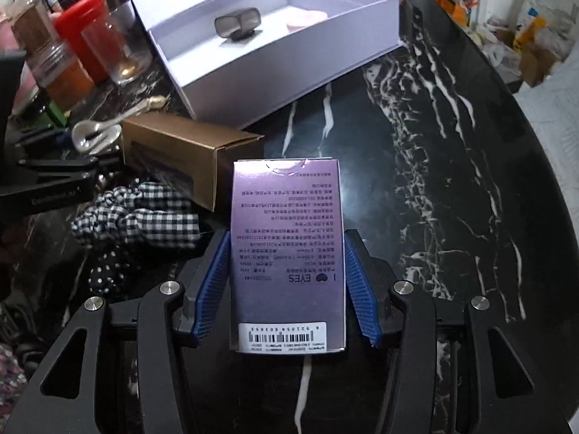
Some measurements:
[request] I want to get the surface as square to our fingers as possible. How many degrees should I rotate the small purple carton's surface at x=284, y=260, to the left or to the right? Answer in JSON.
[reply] {"turn": "right", "degrees": 4}
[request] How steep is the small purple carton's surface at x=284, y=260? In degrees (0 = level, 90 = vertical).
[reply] 14°
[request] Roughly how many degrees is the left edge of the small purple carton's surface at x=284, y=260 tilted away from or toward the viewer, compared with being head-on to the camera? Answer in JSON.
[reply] {"direction": "away", "degrees": 3}
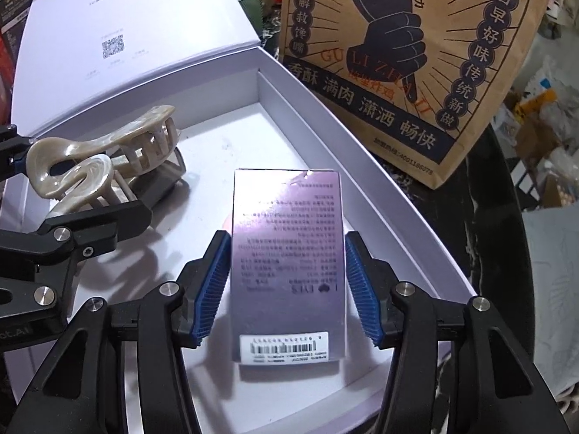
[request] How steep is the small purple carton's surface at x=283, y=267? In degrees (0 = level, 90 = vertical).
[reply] 15°
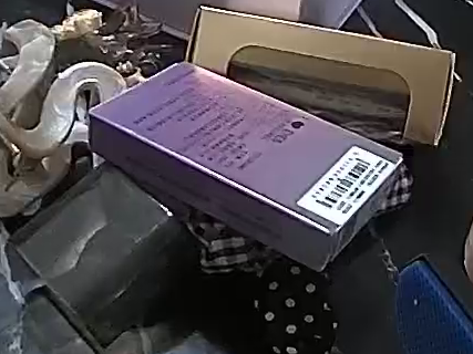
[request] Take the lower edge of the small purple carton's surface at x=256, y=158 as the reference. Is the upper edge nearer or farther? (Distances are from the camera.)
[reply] farther
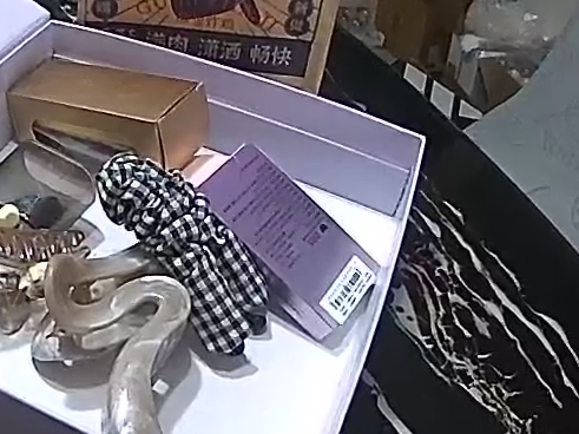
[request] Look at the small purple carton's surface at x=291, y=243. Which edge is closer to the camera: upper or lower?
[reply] lower
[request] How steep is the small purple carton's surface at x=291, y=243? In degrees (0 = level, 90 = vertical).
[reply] 19°
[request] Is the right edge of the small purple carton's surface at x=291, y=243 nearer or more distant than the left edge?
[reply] more distant
